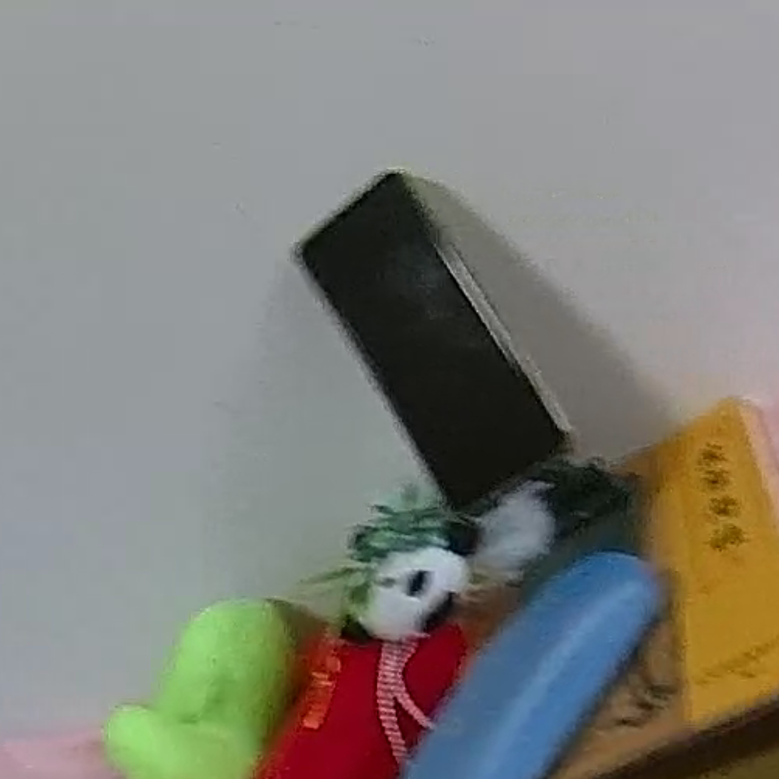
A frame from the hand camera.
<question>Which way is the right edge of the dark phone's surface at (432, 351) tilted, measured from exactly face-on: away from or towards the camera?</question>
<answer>towards</answer>
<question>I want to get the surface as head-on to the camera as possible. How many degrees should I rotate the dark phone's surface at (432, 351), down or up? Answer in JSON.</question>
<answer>{"turn": "down", "degrees": 2}</answer>
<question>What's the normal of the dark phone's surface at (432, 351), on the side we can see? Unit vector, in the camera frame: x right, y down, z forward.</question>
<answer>[-0.47, 0.01, -0.88]</answer>
